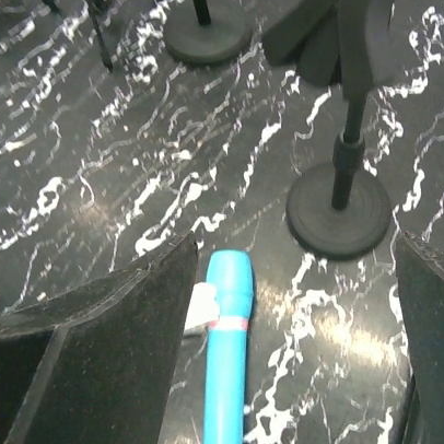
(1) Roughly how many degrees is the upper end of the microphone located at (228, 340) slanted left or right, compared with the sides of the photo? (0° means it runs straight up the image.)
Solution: Right by 4°.
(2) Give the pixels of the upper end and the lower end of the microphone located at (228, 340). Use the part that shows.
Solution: (235, 250) and (220, 443)
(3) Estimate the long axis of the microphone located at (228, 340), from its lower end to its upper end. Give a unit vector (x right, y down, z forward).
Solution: [0.08, -0.97, 0.22]
